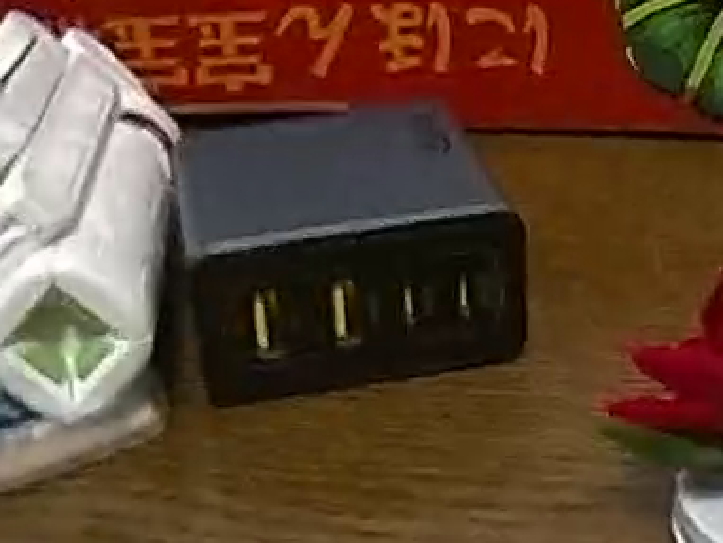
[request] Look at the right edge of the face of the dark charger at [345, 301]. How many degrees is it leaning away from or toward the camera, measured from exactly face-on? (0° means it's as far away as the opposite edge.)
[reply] 9° away
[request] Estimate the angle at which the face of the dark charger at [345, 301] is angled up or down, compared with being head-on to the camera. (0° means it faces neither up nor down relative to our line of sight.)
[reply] 26° down
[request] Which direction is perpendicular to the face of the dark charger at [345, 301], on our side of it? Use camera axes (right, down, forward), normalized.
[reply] x=0.15, y=0.41, z=-0.90
